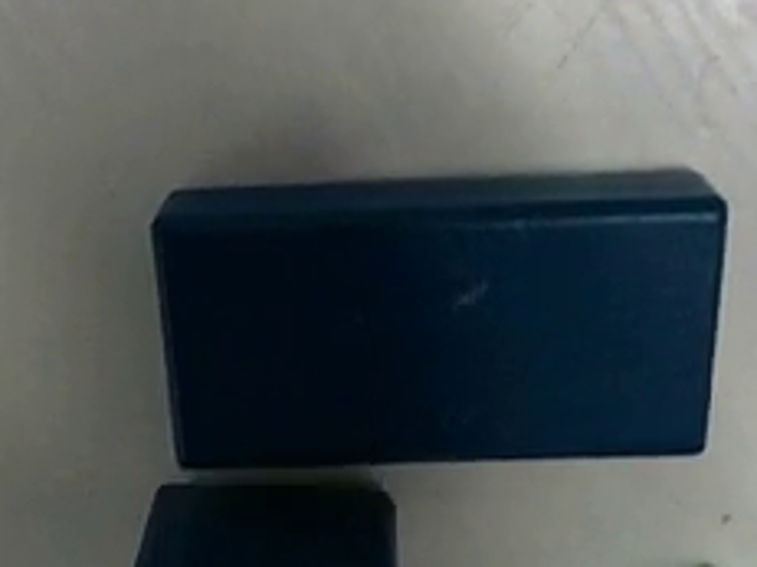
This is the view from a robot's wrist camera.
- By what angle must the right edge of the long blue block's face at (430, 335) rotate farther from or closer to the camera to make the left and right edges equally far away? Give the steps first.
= Normal (right, down, forward): (0.00, 0.29, -0.96)
Result: turn it closer to the camera by 2°
